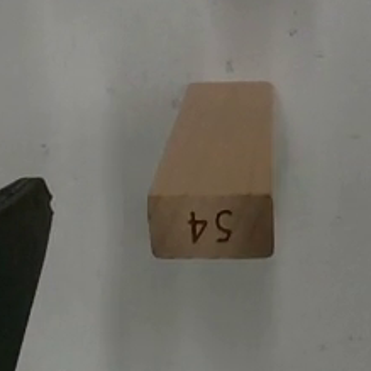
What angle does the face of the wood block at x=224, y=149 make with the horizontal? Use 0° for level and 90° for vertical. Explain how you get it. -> Normal (right, down, forward): (-0.09, -0.90, -0.42)
Up: (-0.11, 0.43, -0.90)
Result: 90°
